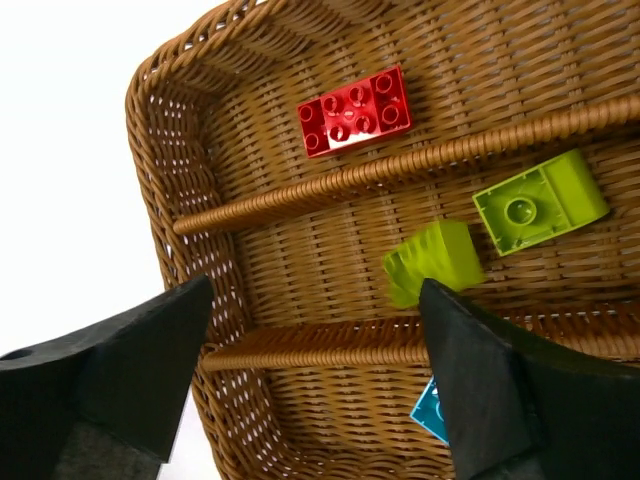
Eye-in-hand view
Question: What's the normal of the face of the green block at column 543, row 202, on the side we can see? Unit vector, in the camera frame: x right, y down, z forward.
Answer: x=-0.50, y=0.17, z=-0.85

